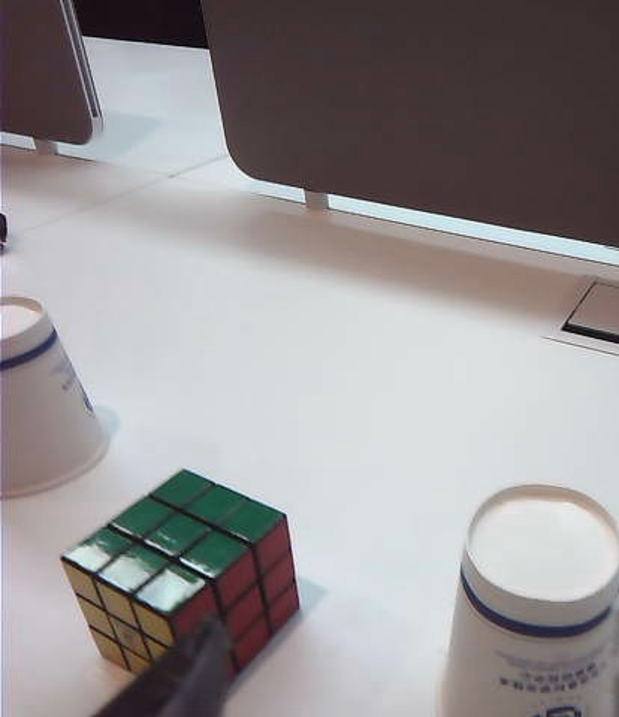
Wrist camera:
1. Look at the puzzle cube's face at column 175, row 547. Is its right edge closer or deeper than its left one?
closer
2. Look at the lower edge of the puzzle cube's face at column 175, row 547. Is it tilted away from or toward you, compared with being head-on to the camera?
toward me
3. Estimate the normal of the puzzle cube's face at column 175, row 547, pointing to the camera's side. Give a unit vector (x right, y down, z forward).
x=-0.10, y=-0.84, z=-0.53
